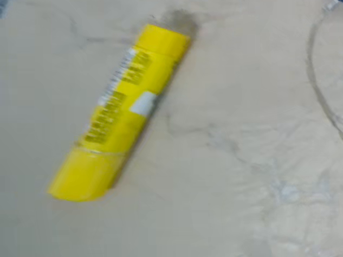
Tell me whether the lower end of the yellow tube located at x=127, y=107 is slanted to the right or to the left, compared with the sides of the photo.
left
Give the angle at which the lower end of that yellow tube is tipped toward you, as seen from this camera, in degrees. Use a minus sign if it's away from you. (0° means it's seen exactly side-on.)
-12
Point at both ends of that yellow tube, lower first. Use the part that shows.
x=72, y=201 and x=173, y=30
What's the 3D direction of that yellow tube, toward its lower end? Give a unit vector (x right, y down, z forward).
(-0.35, 0.91, 0.21)
